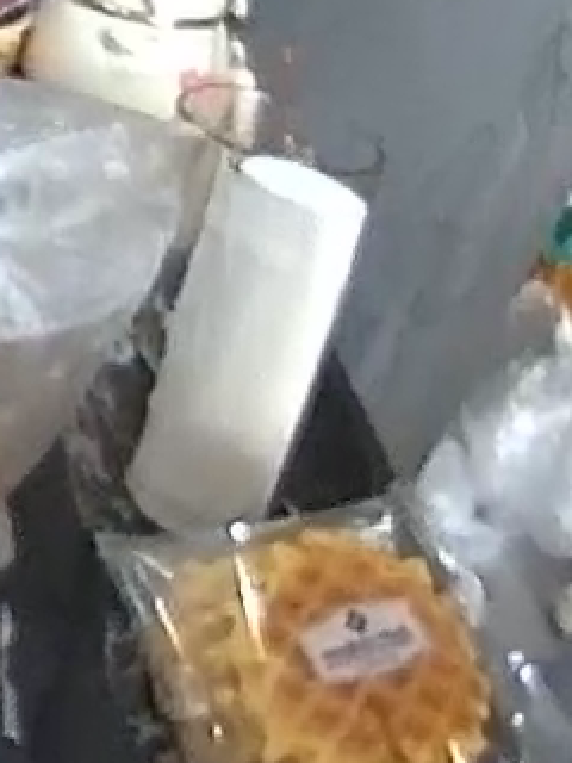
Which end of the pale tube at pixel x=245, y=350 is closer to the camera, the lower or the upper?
upper

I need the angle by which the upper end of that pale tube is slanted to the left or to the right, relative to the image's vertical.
right by 17 degrees

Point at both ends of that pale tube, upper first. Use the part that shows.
x=297, y=162 and x=185, y=536

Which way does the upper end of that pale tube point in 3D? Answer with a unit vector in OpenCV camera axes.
[0.29, -0.85, -0.43]

